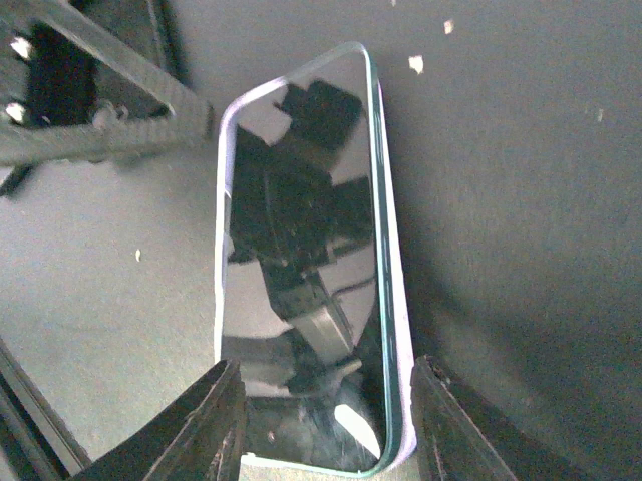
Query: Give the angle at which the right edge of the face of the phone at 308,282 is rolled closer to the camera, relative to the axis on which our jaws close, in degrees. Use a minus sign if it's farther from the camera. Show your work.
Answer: Normal (right, down, forward): (-0.54, -0.25, -0.80)
Line between the fingertips: (1.00, -0.01, -0.01)
Result: 32
